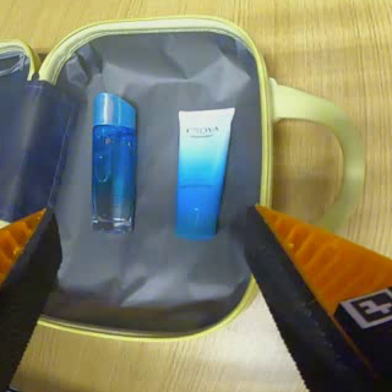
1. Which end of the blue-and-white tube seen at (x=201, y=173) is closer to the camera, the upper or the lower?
lower
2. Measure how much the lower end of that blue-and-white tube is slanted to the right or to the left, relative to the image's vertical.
left by 4°
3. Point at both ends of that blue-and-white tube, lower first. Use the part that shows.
(x=196, y=240) and (x=205, y=107)
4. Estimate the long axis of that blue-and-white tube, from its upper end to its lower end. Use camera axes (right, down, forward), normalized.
[-0.06, 0.99, -0.14]
